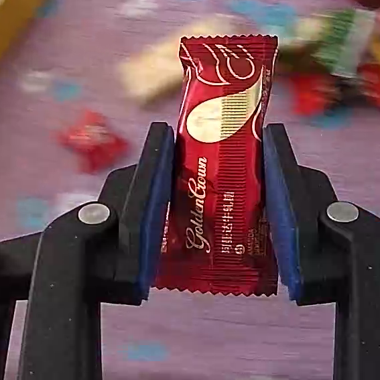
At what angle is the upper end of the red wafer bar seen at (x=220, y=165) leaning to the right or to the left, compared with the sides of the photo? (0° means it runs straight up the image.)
3° right
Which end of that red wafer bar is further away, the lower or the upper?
Upper
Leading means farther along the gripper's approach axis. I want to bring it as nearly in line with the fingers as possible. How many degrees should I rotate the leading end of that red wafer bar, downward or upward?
Turn it 39° down
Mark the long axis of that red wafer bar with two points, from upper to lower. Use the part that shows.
(x=227, y=33) and (x=212, y=295)
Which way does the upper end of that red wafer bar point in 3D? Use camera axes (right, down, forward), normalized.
x=0.09, y=-0.97, z=0.24
